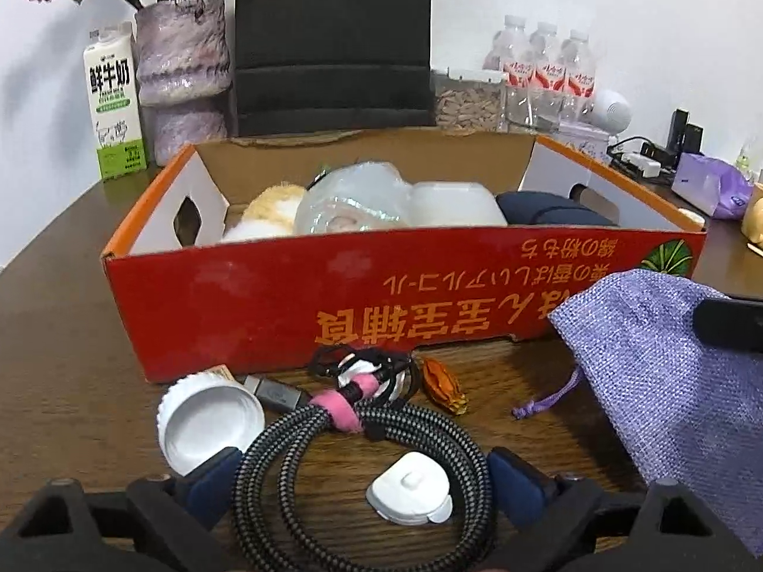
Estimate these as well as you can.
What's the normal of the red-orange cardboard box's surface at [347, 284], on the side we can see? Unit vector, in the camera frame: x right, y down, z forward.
[0.21, 0.56, -0.80]

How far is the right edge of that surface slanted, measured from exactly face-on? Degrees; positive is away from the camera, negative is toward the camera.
10

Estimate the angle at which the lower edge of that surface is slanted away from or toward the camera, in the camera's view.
34 degrees away.

